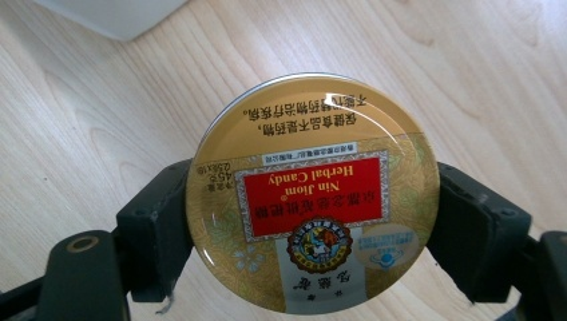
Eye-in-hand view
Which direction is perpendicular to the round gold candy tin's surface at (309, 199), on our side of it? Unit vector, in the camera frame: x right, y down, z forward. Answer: x=0.05, y=0.22, z=-0.97
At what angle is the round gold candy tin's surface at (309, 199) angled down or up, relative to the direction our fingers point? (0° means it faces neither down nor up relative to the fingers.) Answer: up by 5 degrees
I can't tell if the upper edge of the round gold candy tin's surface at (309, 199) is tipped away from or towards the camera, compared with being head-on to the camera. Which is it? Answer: towards
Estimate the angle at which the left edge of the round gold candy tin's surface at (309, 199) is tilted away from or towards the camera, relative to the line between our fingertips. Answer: towards by 2 degrees
